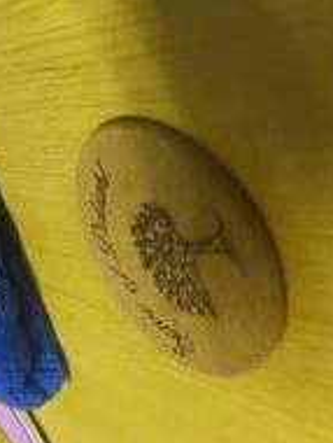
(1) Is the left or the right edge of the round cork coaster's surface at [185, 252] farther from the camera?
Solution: left
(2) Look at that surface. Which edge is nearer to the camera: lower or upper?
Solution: upper
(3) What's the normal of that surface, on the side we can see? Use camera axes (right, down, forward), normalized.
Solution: (-0.71, 0.48, -0.52)
